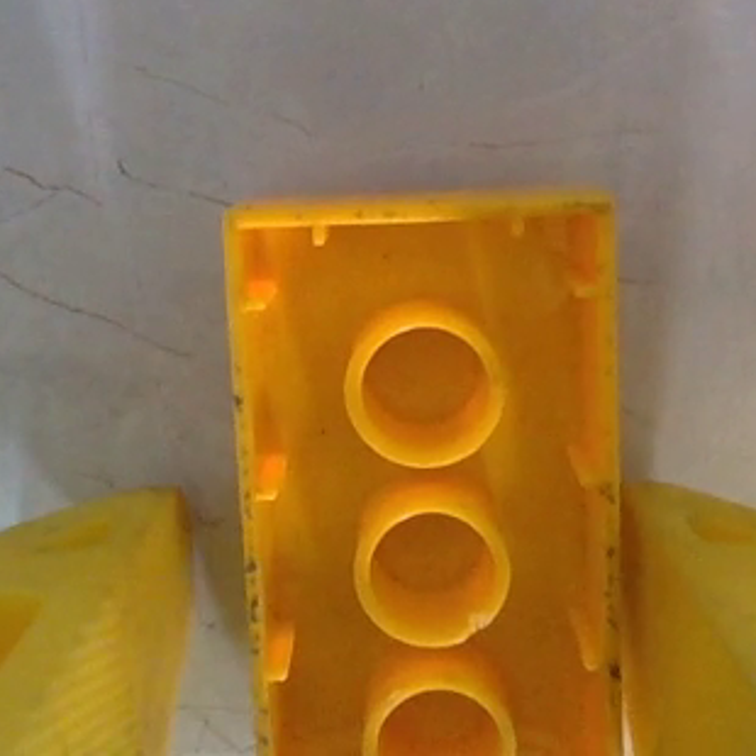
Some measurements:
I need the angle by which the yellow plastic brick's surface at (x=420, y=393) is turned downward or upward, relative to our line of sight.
18 deg downward.
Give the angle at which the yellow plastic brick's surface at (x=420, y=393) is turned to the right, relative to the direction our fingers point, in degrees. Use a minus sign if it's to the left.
-1
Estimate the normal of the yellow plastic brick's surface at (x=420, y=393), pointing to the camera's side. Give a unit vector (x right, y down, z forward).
x=-0.02, y=0.29, z=-0.96
